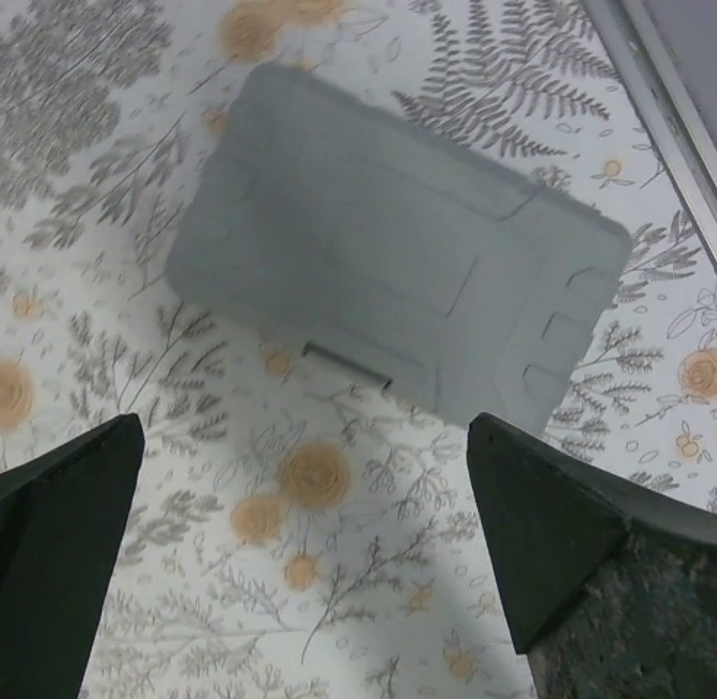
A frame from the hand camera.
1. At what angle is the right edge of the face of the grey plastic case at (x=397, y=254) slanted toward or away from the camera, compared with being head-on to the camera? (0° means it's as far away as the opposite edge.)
Away by 8 degrees
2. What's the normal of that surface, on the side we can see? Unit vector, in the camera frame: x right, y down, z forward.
[0.07, 0.07, -0.99]
